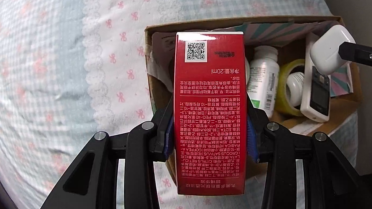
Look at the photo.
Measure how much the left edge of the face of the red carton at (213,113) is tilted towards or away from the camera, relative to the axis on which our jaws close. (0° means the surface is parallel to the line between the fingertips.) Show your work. Normal (right, down, forward): x=-0.11, y=0.07, z=-0.99
Line between the fingertips: x=0.99, y=0.03, z=-0.14
Result: 2° towards the camera
